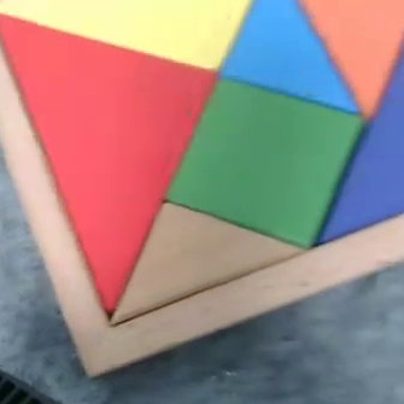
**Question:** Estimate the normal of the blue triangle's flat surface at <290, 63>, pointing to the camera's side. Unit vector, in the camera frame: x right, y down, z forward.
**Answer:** x=0.08, y=-0.34, z=-0.94

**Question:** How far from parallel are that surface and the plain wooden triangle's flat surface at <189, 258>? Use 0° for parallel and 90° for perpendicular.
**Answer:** 3°

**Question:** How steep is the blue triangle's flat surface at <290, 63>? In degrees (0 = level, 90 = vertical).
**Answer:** 2°

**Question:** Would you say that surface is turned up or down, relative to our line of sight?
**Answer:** Up

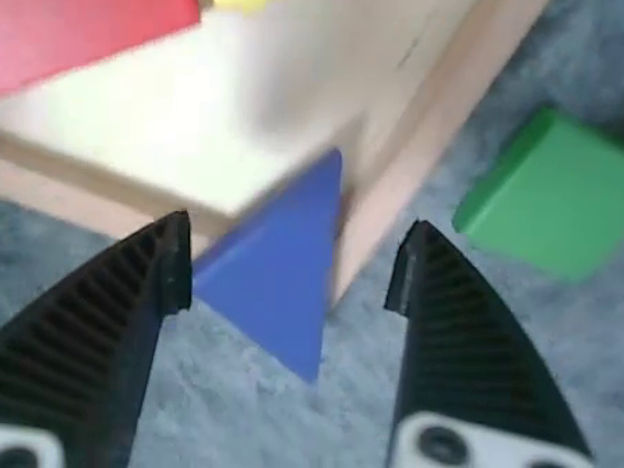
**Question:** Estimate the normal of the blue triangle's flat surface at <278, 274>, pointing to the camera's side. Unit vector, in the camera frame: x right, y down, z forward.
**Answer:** x=0.26, y=0.45, z=-0.85

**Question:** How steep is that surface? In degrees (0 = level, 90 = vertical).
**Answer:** 13°

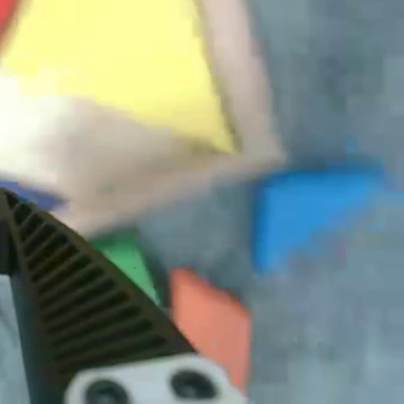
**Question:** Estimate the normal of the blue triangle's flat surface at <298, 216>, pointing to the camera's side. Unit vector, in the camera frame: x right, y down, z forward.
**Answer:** x=0.28, y=0.55, z=-0.78

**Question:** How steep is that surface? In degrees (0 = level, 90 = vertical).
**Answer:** 2°

